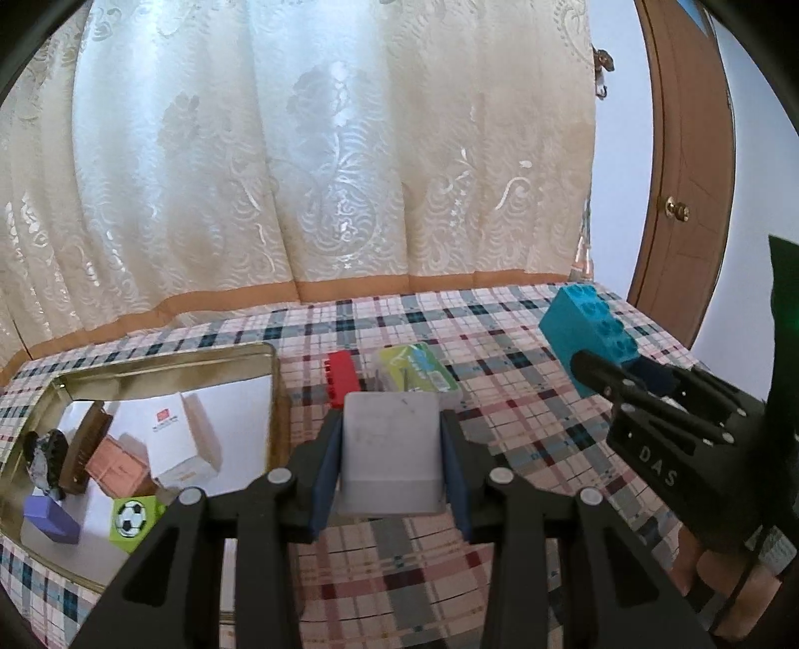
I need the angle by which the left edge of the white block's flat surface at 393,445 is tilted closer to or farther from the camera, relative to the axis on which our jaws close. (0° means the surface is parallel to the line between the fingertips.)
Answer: Closer to the camera by 1 degree
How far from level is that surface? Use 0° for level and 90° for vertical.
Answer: 20 degrees
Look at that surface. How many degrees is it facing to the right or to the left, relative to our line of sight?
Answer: To the right by 3 degrees
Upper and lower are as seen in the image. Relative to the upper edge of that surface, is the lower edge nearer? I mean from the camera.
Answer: Yes
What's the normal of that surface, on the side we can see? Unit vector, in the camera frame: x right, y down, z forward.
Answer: (0.06, -0.62, -0.78)
